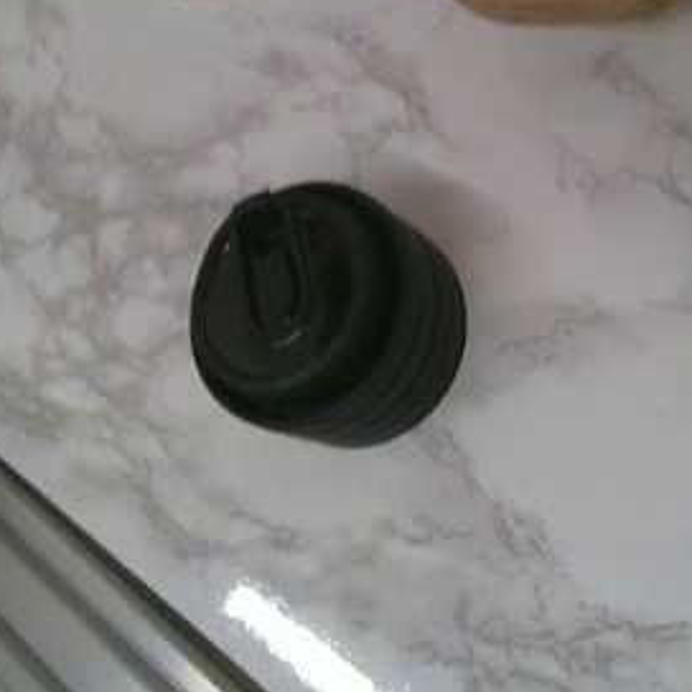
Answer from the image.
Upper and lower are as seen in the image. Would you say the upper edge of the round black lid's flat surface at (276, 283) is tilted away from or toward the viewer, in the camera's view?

Away.

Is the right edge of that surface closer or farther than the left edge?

Closer.

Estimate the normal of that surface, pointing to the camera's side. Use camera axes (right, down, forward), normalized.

(-0.45, -0.21, -0.87)

